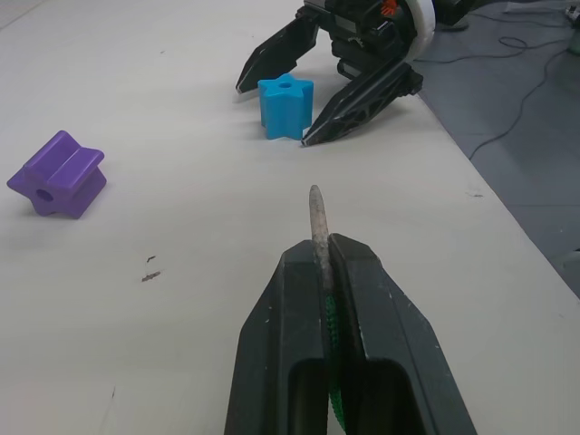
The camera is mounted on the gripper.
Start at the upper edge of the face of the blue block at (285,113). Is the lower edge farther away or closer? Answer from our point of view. farther away
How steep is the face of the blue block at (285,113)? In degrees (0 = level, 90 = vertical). 84°
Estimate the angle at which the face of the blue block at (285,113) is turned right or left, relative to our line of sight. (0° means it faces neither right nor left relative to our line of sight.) left by 4°
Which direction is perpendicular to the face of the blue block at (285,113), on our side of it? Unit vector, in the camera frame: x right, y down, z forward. (-0.06, 0.63, -0.78)
